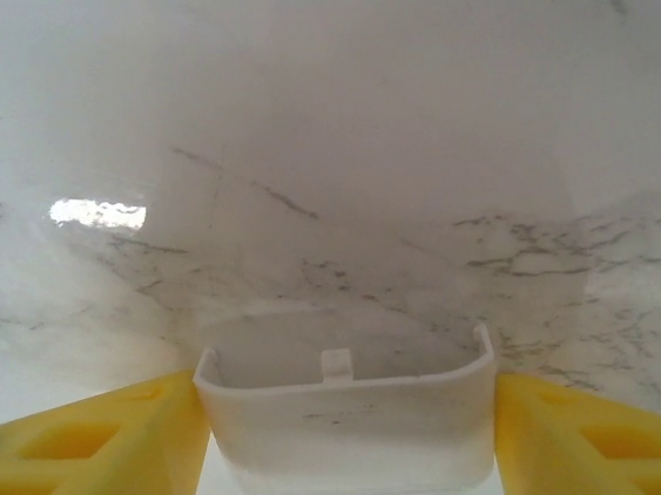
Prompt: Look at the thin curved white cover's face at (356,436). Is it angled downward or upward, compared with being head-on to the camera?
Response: downward

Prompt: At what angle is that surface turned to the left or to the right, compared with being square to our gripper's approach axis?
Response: to the right by 1 degree

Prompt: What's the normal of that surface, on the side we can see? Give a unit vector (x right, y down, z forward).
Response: [-0.03, 0.45, -0.89]

